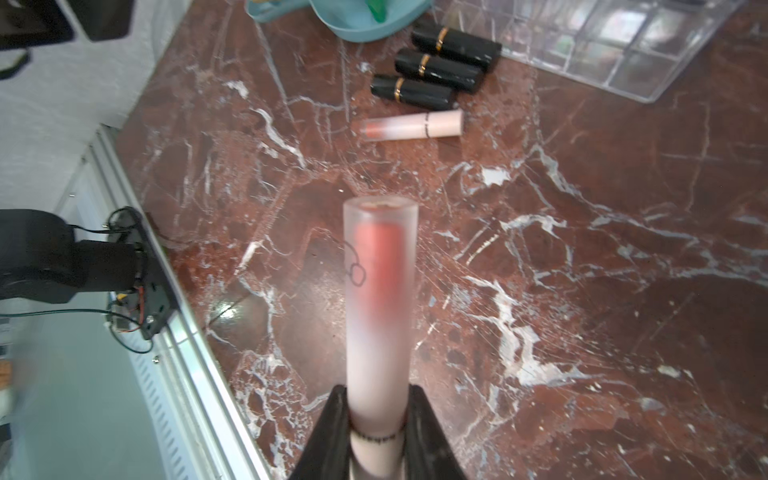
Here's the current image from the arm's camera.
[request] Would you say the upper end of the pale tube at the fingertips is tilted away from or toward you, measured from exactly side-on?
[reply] Toward me.
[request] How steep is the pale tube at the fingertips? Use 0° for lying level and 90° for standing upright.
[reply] 20°.
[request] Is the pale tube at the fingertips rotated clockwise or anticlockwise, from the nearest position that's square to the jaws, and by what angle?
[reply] 0°.
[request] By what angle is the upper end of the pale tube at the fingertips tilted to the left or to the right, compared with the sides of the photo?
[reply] 0°.
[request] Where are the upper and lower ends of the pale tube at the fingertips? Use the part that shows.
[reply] (380, 196) and (378, 478)
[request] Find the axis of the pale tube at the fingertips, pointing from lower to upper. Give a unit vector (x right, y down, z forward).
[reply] x=0.01, y=-0.97, z=-0.23
